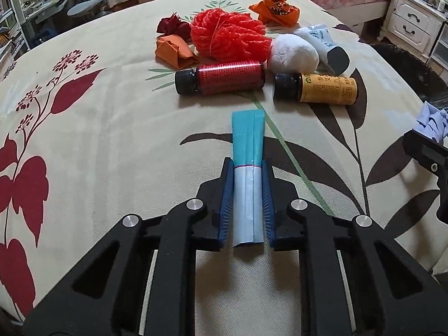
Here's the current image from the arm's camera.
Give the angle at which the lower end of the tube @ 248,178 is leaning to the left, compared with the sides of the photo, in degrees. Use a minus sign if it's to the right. 0
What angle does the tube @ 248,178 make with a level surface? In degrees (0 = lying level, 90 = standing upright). 1°.
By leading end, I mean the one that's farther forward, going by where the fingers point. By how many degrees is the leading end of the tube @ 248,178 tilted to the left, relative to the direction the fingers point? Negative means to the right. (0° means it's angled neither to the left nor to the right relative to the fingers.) 0
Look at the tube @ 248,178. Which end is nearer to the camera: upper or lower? The lower end.
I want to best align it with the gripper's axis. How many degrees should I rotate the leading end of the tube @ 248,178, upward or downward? Turn it downward by 32°.
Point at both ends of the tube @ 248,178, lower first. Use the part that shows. 247,246 and 248,110
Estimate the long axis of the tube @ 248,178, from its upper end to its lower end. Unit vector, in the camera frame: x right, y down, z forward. x=-0.07, y=0.89, z=-0.46
